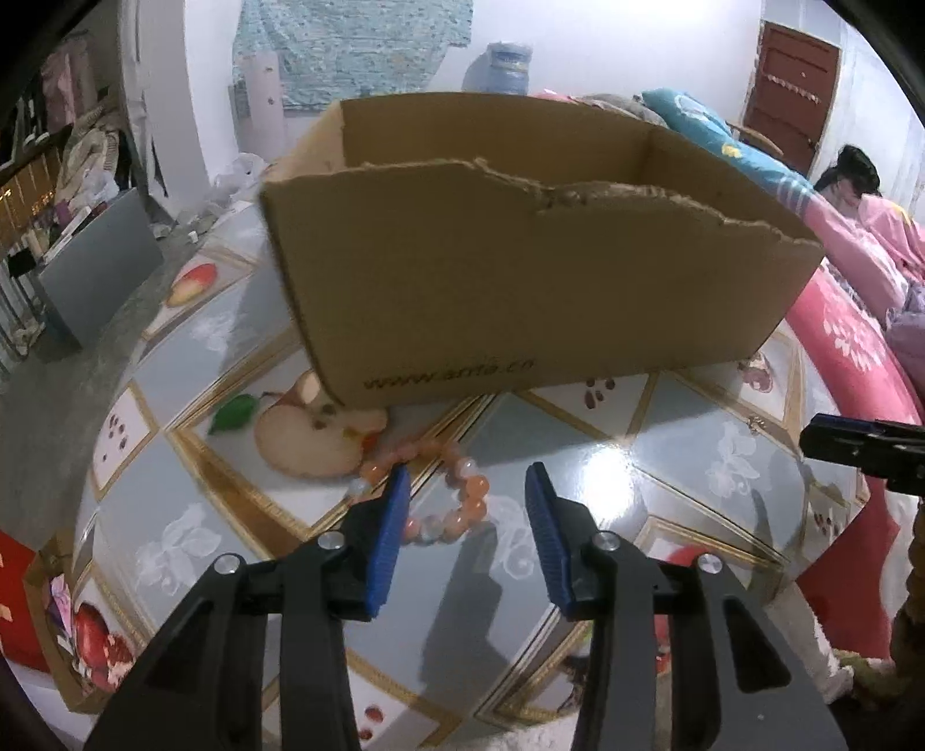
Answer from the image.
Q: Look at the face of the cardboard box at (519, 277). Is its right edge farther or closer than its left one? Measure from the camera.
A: farther
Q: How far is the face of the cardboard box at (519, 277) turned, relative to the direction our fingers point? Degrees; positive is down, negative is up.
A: 41
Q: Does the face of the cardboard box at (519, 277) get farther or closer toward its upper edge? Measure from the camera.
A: closer
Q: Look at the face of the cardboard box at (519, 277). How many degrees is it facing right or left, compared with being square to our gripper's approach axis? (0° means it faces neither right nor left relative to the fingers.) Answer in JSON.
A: {"direction": "right", "degrees": 14}
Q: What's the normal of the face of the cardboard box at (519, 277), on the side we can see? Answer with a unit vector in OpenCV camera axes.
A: (0.18, 0.80, -0.57)
